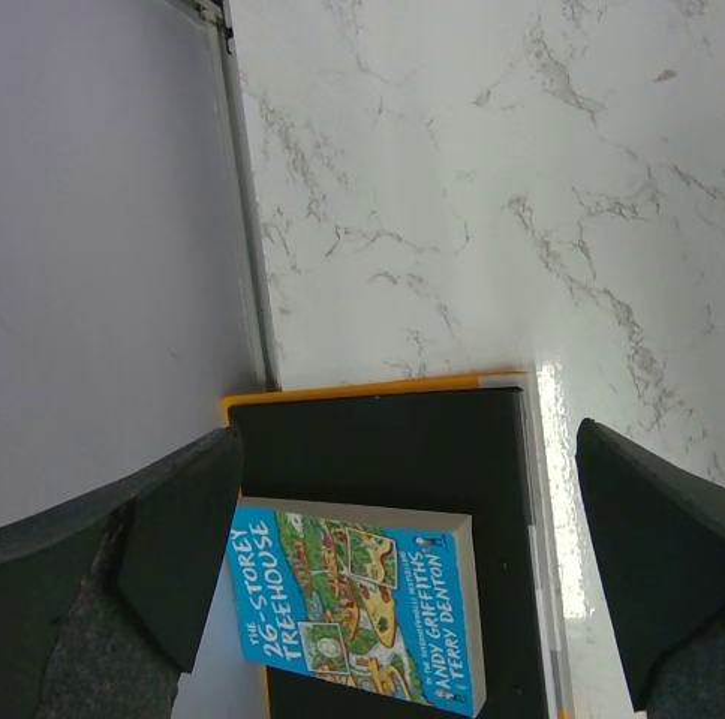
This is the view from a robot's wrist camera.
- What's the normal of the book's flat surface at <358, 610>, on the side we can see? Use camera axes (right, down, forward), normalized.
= [-0.52, 0.16, -0.84]
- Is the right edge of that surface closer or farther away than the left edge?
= closer
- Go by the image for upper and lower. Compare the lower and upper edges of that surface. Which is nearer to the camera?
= the upper edge
